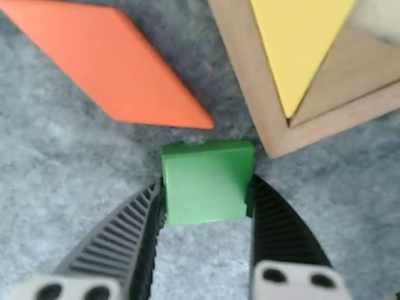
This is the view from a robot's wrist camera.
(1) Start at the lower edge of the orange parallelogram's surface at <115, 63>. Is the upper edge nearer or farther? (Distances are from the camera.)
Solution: nearer
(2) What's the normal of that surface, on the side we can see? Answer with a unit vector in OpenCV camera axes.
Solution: (0.07, 0.47, -0.88)
